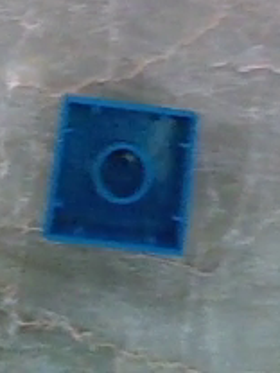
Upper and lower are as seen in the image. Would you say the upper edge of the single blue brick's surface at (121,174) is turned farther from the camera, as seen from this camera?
no

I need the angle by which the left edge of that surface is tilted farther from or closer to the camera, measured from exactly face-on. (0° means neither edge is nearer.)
closer by 3°

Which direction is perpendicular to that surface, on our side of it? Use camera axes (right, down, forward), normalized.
(0.07, 0.17, -0.98)

